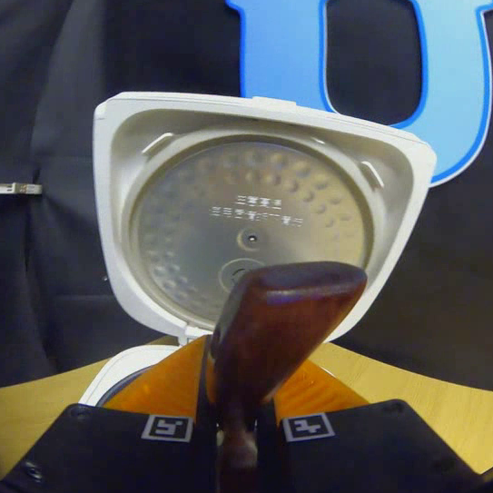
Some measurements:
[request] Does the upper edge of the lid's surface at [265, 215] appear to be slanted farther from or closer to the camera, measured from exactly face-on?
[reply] Closer
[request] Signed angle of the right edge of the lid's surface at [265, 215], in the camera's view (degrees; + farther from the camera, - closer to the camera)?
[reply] 4
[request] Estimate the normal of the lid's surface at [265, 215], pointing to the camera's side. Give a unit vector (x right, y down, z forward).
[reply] (0.00, 0.48, -0.88)
